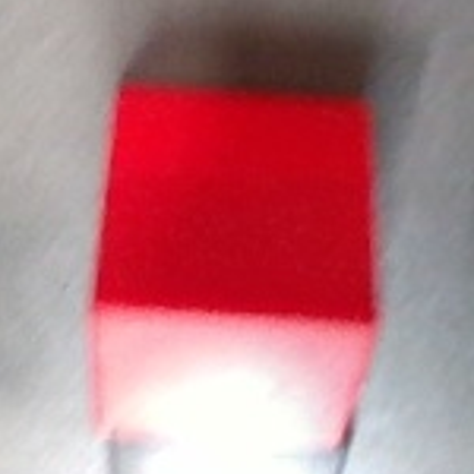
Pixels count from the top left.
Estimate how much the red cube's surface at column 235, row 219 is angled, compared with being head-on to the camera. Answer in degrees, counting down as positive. -39
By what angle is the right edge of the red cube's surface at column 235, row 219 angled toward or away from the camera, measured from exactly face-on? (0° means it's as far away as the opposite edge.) 5 degrees away.
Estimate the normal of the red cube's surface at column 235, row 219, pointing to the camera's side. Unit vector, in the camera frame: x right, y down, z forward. [0.07, -0.62, -0.78]
